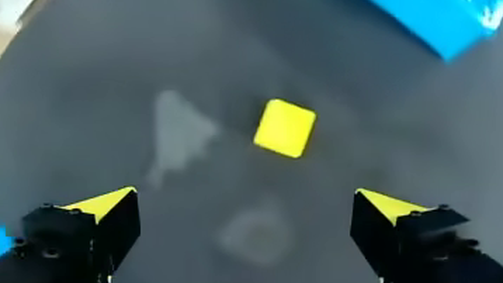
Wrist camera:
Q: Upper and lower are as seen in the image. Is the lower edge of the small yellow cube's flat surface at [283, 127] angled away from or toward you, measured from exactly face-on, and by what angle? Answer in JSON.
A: {"direction": "toward", "degrees": 8}
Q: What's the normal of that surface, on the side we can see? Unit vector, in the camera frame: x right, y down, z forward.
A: x=-0.13, y=-0.10, z=-0.99
